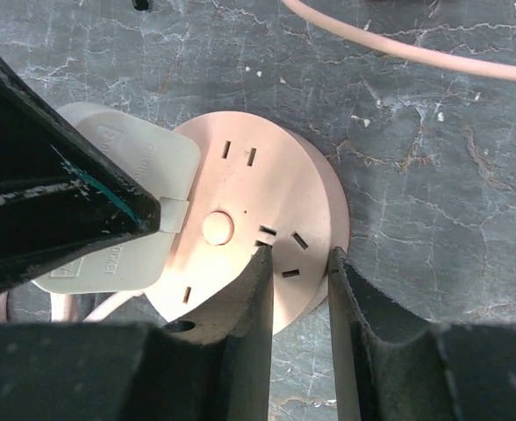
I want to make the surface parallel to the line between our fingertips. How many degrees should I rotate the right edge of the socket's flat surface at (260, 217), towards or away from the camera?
turn it away from the camera by 18 degrees
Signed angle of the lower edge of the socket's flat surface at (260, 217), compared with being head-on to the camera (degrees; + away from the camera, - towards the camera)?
1
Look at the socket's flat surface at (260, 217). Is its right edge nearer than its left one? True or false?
true
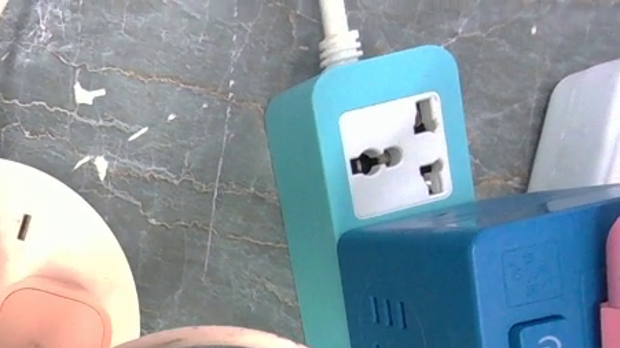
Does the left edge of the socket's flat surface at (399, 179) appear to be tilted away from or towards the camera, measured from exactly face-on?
towards
